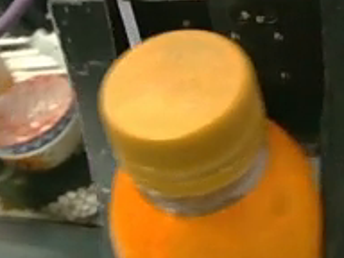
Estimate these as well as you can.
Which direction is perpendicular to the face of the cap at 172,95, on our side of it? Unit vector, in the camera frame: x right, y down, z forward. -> (-0.25, -0.64, -0.72)
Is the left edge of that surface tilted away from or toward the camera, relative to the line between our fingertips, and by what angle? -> 13° away from the camera
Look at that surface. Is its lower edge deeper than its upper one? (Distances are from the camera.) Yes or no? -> no
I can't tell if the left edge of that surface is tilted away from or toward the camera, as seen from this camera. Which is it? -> away from the camera
